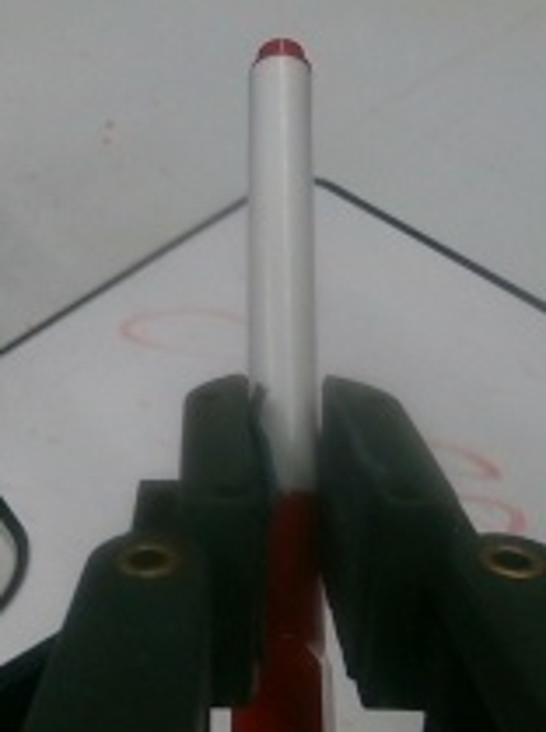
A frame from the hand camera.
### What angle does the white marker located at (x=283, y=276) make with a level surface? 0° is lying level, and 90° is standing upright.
22 deg.

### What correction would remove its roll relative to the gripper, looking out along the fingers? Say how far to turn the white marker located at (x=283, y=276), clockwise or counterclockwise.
0 deg.

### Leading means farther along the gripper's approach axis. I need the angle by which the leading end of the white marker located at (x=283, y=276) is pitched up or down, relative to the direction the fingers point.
57 deg up.

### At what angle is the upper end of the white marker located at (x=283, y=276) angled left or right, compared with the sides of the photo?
2 deg left.

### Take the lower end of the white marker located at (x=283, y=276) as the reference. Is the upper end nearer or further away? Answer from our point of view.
Further away.

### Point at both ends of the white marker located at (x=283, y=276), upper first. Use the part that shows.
(x=277, y=40) and (x=289, y=491)

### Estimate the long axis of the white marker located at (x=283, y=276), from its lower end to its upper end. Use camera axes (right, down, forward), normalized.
[-0.02, -0.94, 0.33]

